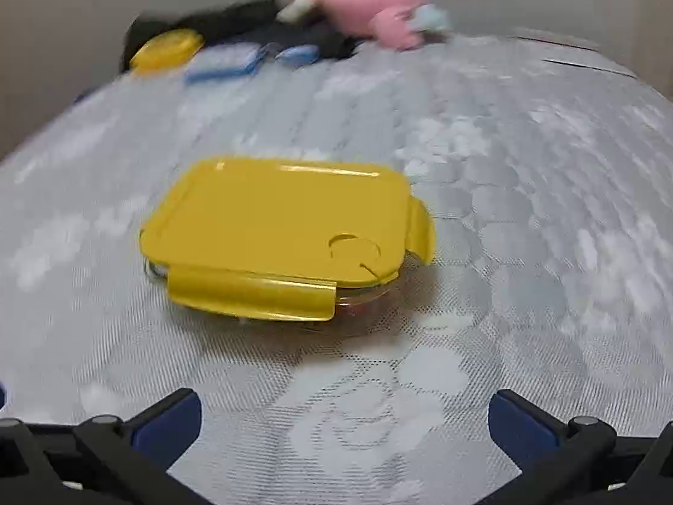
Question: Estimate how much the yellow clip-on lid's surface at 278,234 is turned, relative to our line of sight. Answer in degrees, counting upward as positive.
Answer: 52

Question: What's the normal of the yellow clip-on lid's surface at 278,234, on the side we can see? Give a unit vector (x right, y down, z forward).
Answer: x=-0.01, y=-0.76, z=-0.65

